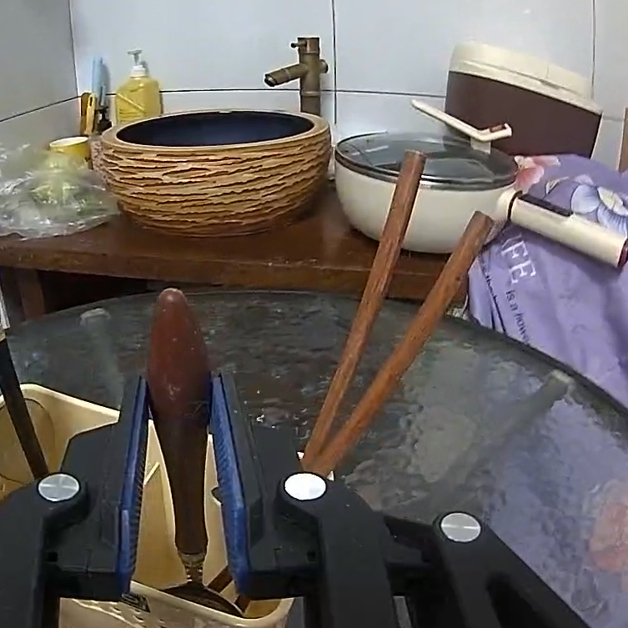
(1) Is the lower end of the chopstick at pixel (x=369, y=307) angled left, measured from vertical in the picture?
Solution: Yes.
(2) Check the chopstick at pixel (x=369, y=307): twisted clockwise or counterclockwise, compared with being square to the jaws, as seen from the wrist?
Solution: Clockwise.
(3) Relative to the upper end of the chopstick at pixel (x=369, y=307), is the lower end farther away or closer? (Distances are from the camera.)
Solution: Farther away.
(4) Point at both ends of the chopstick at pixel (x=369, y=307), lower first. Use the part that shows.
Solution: (x=308, y=459) and (x=416, y=151)
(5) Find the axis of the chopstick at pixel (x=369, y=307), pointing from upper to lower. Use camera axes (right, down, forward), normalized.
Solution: x=-0.32, y=0.93, z=0.19
